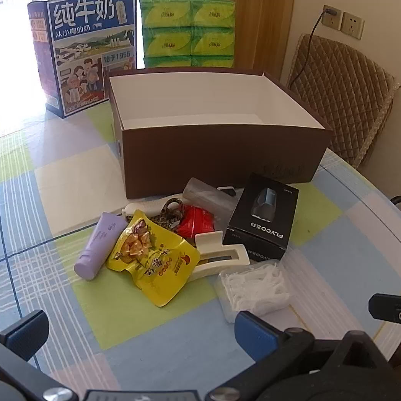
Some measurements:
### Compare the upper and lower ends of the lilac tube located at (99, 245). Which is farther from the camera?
Upper

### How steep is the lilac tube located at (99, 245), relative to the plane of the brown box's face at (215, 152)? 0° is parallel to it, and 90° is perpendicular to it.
63°

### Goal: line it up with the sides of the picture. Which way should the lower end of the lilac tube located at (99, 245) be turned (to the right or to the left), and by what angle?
Turn it 29° right

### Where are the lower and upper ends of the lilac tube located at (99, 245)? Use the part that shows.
(81, 278) and (117, 213)

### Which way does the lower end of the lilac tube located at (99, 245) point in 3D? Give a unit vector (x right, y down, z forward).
[-0.10, 0.54, -0.84]

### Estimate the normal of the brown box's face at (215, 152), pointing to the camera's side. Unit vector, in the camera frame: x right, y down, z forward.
[0.30, 0.70, -0.65]

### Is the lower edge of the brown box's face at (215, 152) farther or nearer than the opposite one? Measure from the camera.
Farther

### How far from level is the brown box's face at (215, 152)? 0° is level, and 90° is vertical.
90°

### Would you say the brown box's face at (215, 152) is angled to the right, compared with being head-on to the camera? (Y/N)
Y

